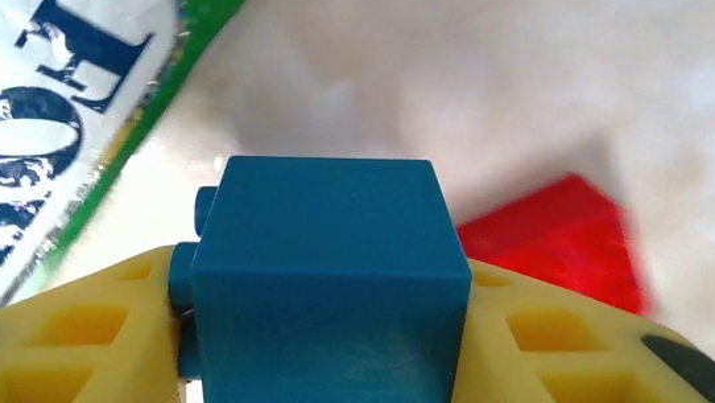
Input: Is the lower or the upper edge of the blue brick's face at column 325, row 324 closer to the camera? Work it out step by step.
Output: Normal (right, down, forward): [0.05, 0.52, -0.85]
Result: Upper.
